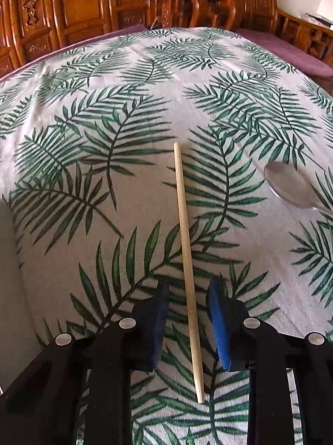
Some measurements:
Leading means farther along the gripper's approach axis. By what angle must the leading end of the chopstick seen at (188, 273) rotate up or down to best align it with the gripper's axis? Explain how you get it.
Ends: upper (176, 142); lower (201, 403)
Axis, lower to upper (right, down, forward): x=-0.05, y=-0.90, z=0.42
Fingers: x=0.09, y=-0.23, z=0.97
Result: turn it down by 52°
